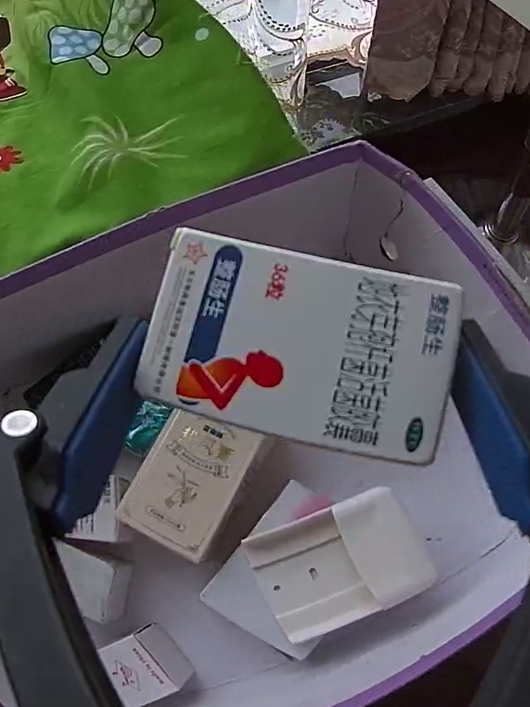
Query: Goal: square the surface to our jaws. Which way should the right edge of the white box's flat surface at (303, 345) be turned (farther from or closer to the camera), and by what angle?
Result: Turn it farther from the camera by 2°.
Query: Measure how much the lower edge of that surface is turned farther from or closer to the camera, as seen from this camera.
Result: Closer by 9°.
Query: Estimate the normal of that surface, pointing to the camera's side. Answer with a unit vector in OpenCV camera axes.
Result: [-0.11, -0.14, -0.98]
